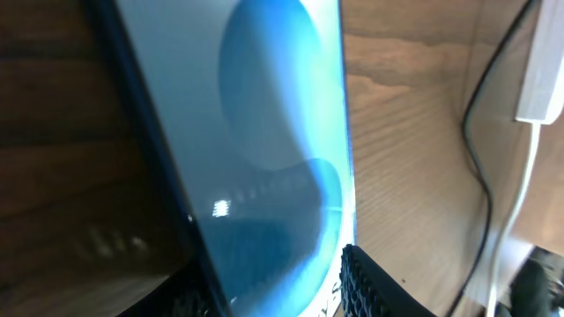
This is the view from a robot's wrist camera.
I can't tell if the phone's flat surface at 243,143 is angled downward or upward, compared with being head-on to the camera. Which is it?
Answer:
down
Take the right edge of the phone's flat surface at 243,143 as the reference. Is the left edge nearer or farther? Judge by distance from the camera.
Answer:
nearer
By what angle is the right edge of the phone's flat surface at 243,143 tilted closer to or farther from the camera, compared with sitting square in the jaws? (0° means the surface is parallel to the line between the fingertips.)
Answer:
41° farther
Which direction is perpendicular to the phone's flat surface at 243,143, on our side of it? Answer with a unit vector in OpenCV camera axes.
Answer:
x=0.65, y=0.17, z=-0.74
